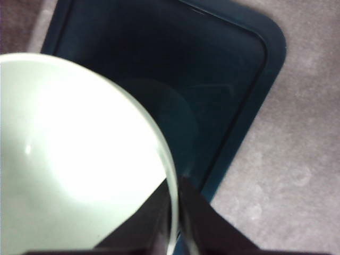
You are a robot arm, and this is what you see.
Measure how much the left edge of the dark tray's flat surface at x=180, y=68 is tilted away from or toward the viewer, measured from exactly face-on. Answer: Away from the viewer by 7°.
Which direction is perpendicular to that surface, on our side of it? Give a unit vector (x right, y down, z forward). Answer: (-0.17, 0.13, -0.98)
